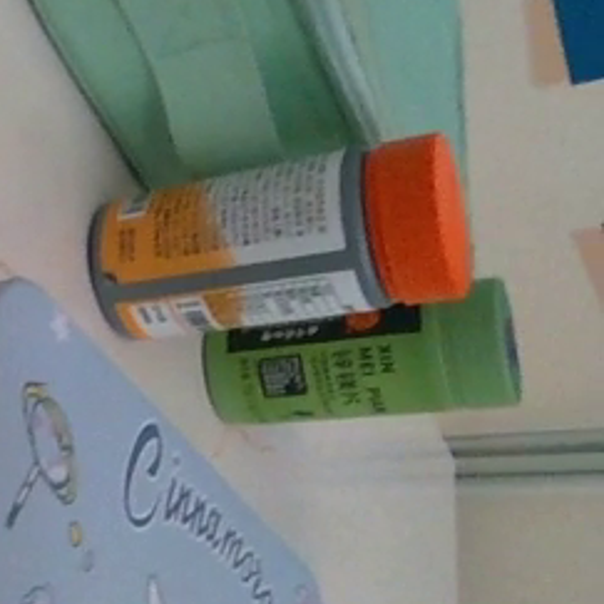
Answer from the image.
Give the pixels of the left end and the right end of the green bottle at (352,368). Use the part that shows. (207,386) and (519,347)
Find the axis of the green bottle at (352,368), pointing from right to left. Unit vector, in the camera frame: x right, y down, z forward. x=-0.95, y=0.17, z=0.26
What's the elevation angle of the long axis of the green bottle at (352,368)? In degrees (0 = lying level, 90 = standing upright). 88°
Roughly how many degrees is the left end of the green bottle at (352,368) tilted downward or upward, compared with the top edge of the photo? 7° downward
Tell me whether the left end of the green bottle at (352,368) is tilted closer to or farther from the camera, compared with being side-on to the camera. Farther from the camera
